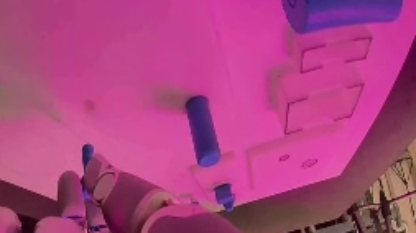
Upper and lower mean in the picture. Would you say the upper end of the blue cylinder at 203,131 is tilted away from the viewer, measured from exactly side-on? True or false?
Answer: True
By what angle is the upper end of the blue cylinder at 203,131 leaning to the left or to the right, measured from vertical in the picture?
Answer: Left by 13°
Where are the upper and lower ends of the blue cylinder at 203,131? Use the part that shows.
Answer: 194,96 and 211,165
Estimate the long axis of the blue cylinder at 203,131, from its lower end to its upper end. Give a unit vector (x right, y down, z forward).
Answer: [-0.24, -0.75, 0.61]
